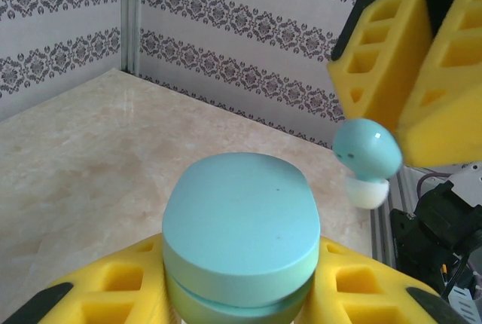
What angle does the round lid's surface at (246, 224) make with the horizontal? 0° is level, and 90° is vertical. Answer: 11 degrees
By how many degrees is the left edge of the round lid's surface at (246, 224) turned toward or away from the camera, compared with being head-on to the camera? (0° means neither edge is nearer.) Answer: 4 degrees toward
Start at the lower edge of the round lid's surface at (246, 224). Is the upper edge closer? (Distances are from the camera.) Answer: no
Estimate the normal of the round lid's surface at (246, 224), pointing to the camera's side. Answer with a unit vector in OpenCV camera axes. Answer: (0.03, -0.80, -0.60)
